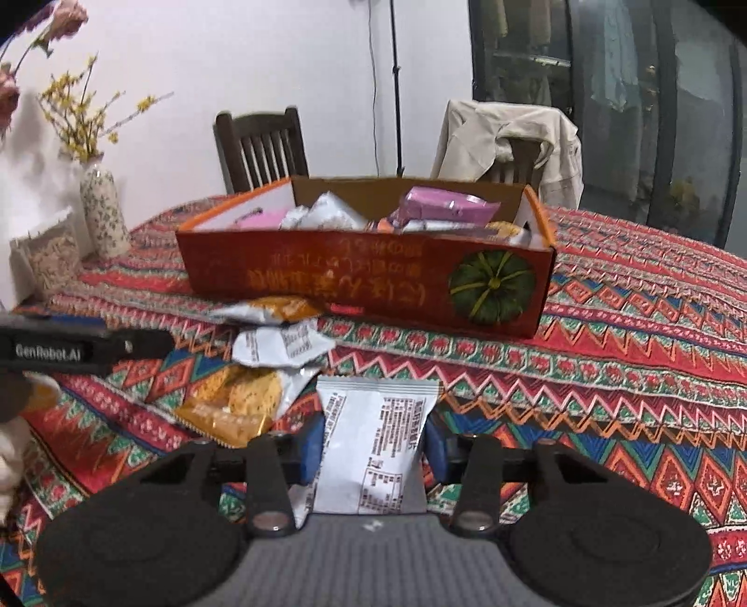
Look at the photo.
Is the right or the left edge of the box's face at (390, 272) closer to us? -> the right edge
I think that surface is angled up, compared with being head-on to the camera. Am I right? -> no
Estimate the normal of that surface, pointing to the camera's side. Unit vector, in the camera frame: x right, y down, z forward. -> [-0.31, 0.53, -0.79]
